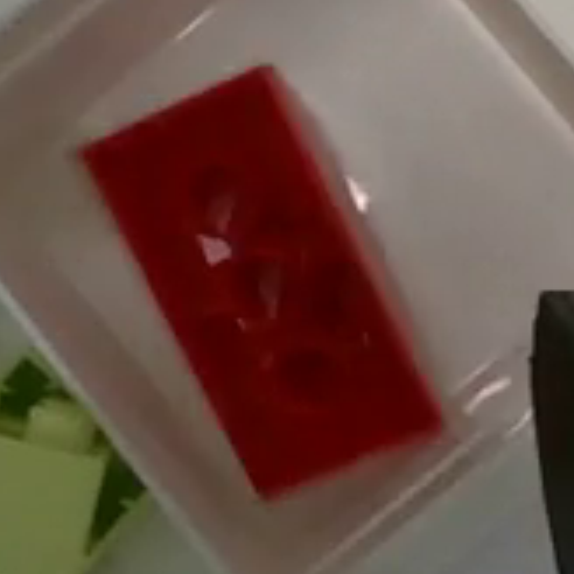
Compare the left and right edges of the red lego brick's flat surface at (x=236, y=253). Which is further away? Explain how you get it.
Normal (right, down, forward): [-0.17, -0.07, -0.98]
Result: the left edge
